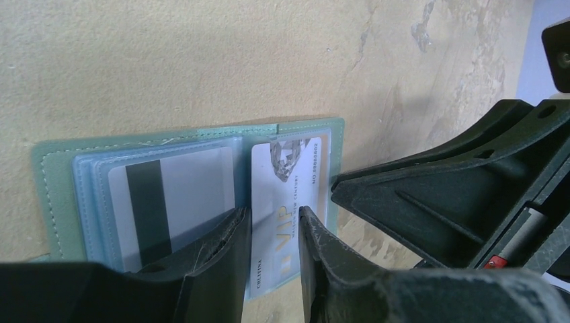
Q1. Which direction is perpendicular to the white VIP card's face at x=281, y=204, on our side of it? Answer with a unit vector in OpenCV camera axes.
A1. x=0.64, y=0.23, z=-0.73

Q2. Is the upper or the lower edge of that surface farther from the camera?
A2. the lower edge

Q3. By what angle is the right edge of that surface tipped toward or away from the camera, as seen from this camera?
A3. 42 degrees away from the camera

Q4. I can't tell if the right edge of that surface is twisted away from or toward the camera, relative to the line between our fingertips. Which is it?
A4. away from the camera

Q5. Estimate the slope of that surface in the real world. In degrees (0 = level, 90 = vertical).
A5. 2 degrees

